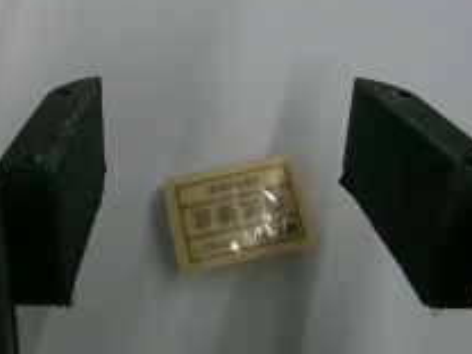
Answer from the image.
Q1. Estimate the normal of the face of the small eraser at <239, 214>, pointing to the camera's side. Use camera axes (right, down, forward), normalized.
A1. x=0.09, y=-0.06, z=-0.99

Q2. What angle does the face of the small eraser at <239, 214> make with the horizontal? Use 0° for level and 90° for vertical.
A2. 5 degrees

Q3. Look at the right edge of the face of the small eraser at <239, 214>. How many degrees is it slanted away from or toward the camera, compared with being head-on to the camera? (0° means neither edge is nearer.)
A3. 6 degrees away from the camera

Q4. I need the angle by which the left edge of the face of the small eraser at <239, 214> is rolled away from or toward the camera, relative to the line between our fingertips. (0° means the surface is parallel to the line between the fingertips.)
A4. 1 degree away from the camera

